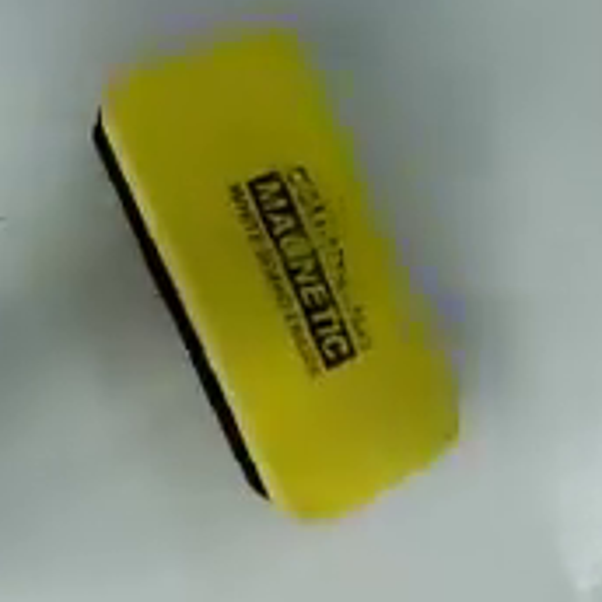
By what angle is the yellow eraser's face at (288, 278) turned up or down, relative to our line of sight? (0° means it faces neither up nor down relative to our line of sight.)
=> Up by 4 degrees
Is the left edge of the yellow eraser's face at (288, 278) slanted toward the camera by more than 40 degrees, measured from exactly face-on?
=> No
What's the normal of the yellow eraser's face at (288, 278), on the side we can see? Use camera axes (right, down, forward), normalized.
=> [0.37, -0.04, -0.93]
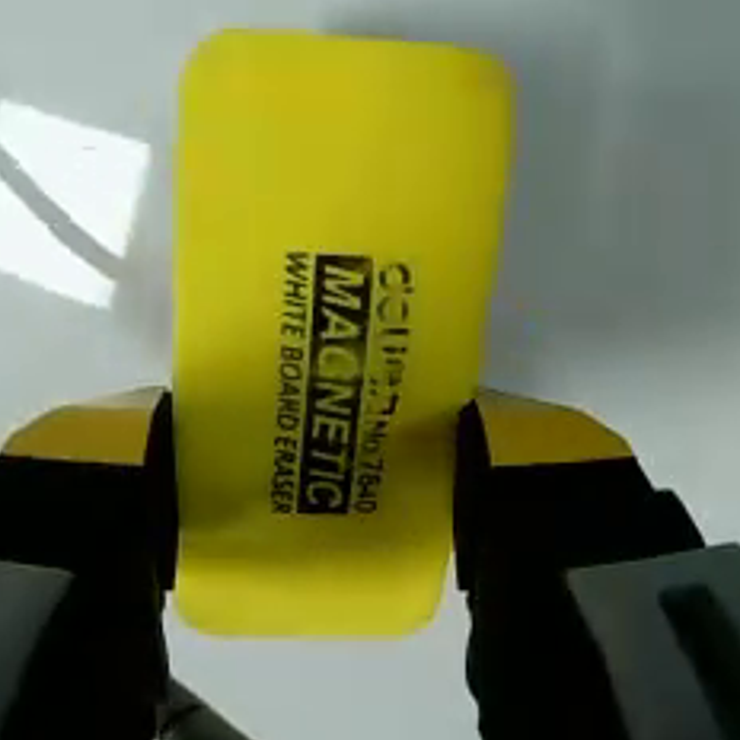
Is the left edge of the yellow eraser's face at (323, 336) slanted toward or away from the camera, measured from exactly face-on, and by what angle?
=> Toward by 3 degrees
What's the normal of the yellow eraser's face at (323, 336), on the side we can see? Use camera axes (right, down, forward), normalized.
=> [0.12, 0.39, -0.91]
